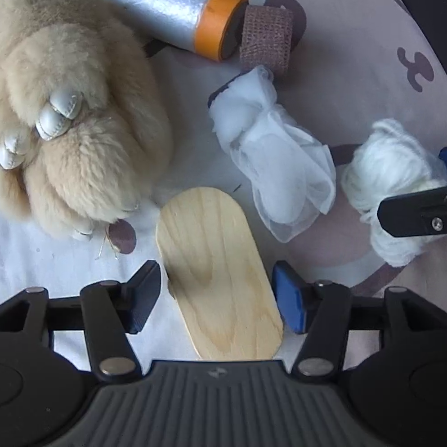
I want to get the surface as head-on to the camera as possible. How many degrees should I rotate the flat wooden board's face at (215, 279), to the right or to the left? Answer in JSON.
{"turn": "right", "degrees": 3}
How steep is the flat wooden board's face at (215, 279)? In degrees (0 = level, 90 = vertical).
2°.
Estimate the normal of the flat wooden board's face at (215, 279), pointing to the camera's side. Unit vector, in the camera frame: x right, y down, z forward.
(-0.02, -0.08, -1.00)
